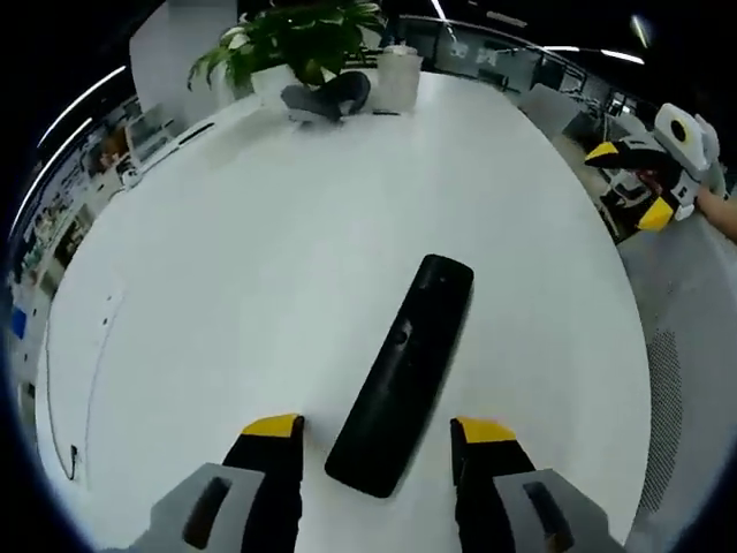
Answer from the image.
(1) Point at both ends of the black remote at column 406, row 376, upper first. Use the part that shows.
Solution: column 449, row 259 and column 355, row 489
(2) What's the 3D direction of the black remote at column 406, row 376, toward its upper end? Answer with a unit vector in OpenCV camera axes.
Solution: (0.42, -0.76, 0.50)
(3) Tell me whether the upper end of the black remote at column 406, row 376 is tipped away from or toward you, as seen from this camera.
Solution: Away.
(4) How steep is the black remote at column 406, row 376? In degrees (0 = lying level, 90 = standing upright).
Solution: 0 deg.
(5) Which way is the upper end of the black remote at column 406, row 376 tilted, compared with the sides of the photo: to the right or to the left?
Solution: Right.
